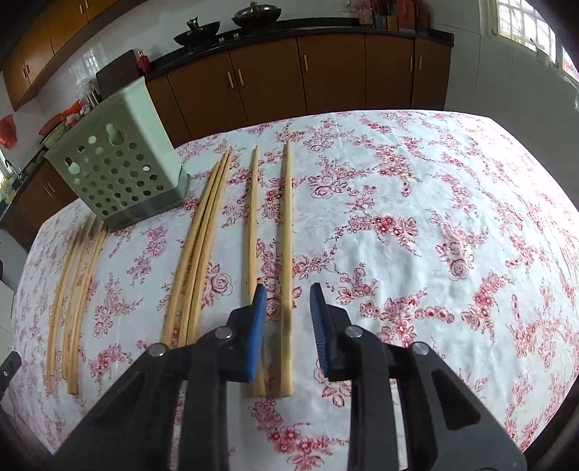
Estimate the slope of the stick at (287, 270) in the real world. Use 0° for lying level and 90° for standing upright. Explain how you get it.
Ends: upper (288, 142); lower (285, 396)
Axis, lower to upper (right, down, forward): x=0.01, y=-0.81, z=0.59
Up: x=-0.13, y=-0.59, z=-0.80
Result: 0°
